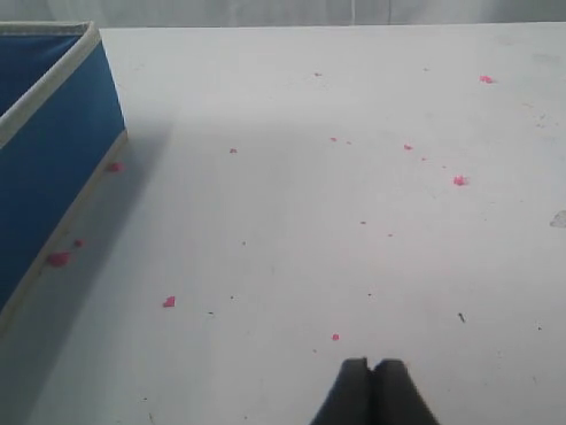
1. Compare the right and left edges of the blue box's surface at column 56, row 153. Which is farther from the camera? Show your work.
Normal (right, down, forward): [0.99, 0.06, -0.08]
Result: the right edge
